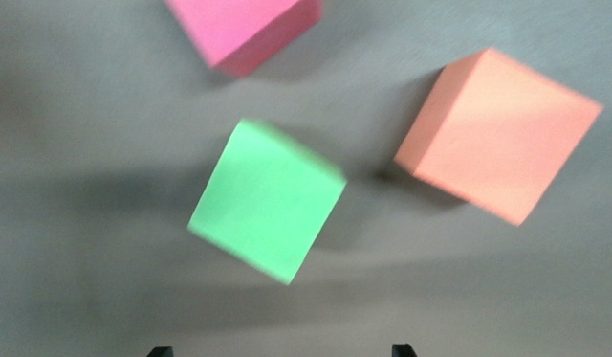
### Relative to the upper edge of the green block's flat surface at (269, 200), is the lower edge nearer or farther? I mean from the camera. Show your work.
Normal (right, down, forward): (-0.04, 0.16, -0.99)
Result: farther

